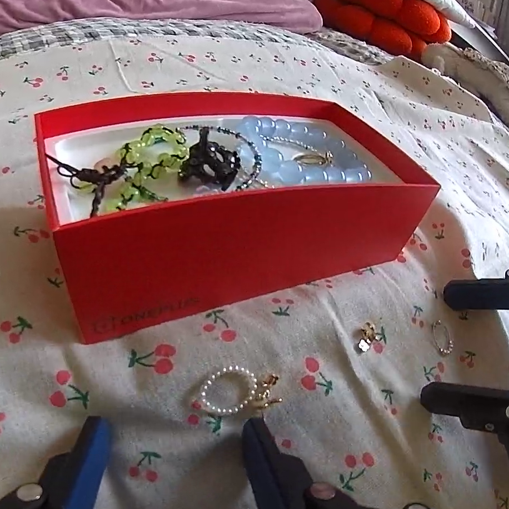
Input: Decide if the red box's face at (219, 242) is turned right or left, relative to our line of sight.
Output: right
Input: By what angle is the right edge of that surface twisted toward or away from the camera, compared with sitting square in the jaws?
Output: away by 20°
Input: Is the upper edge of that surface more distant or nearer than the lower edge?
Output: nearer
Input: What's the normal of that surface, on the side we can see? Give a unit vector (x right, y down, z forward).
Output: x=0.48, y=0.67, z=-0.57
